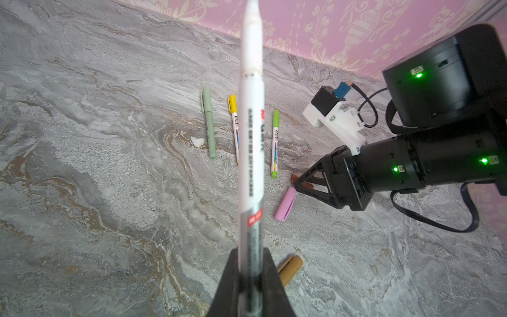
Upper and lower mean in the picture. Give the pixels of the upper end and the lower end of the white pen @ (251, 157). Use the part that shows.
(251, 0) and (251, 316)

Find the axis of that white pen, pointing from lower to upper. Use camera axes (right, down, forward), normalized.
[0.00, -0.99, -0.11]

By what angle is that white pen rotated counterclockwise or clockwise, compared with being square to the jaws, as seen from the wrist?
0 degrees

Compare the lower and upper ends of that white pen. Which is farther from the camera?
lower

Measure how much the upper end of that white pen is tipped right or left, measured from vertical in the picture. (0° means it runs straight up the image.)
0 degrees

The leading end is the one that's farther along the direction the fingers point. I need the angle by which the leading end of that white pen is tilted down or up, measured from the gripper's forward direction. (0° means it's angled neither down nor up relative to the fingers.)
up by 69 degrees

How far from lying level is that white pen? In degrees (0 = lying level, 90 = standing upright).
35 degrees

